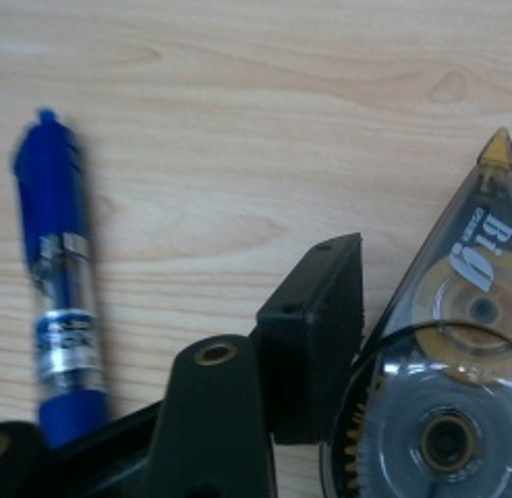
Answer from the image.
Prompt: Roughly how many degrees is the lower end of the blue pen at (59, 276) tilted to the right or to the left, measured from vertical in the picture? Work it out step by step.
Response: Ends: lower (74, 441); upper (42, 110)
Result: 5° to the right

